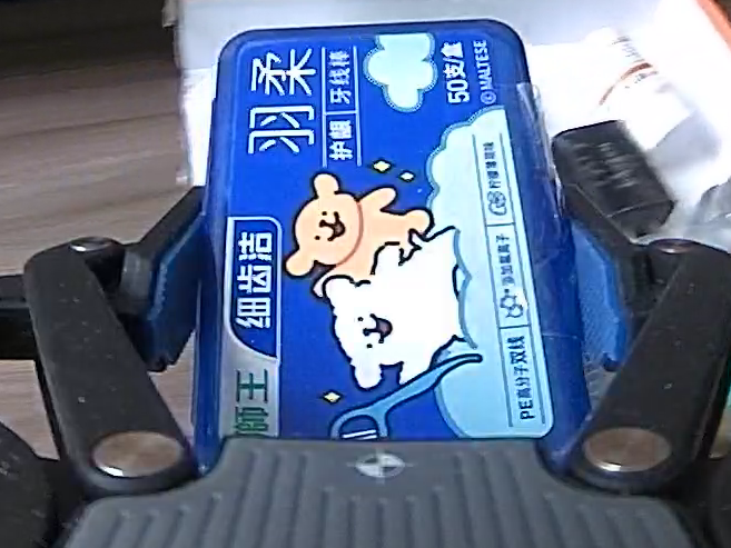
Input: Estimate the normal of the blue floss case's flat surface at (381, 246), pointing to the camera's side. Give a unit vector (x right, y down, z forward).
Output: [-0.03, -0.39, -0.92]
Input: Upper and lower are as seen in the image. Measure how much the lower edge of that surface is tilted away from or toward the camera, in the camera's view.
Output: 25 deg toward.
